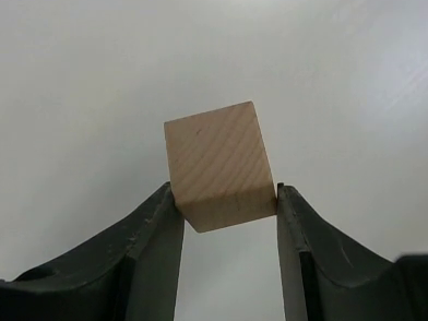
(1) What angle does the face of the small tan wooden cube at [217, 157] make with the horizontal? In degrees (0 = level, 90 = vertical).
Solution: 43 degrees
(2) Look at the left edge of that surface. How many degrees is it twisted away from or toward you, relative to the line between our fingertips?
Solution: Away by 6 degrees
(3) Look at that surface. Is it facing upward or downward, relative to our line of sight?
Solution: Up
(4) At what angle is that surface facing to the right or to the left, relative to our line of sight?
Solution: Left by 11 degrees
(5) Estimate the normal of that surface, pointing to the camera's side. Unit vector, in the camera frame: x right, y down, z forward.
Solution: (-0.18, -0.41, -0.89)
